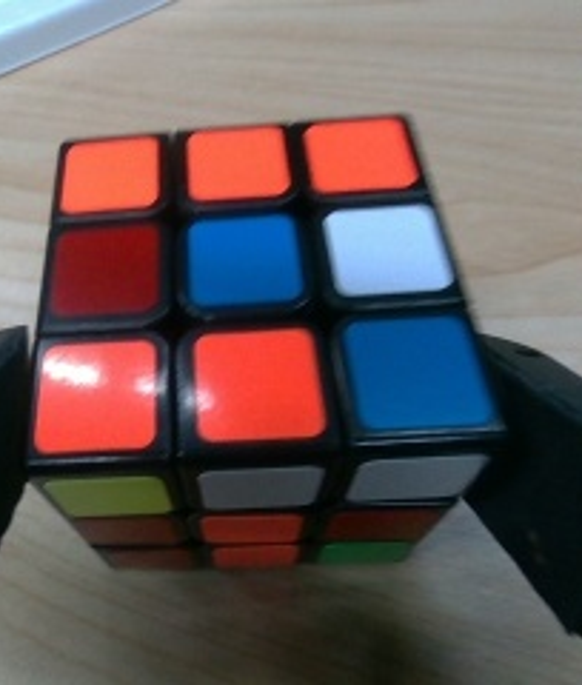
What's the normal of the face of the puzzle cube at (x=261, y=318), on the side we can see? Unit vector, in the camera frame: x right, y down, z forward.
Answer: [0.08, -0.46, -0.88]
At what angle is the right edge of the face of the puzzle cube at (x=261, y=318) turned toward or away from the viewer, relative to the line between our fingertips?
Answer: Toward by 5 deg
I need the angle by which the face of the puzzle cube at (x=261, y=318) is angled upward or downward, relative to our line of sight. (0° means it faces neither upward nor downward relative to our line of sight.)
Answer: Up by 30 deg
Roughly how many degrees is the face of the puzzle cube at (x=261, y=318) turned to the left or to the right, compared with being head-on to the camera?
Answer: Right by 2 deg
